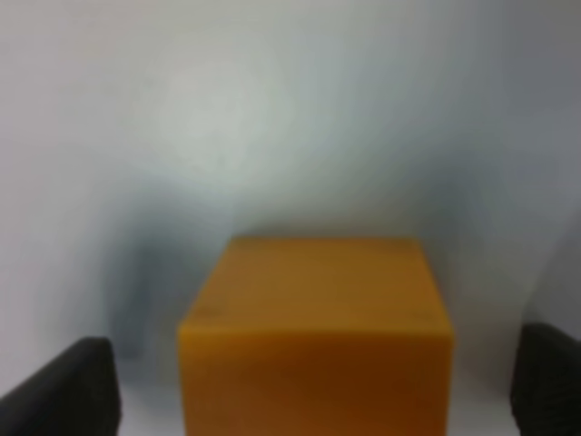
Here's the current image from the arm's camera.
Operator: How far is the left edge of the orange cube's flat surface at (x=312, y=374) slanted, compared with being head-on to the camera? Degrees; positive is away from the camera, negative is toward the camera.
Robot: 2
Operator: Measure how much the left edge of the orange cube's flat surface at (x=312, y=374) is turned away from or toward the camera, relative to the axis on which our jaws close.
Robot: Away from the camera by 4°
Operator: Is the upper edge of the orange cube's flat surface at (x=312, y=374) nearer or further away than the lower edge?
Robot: Nearer
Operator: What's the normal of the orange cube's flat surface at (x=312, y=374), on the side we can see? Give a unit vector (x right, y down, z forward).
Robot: (-0.07, 0.24, -0.97)
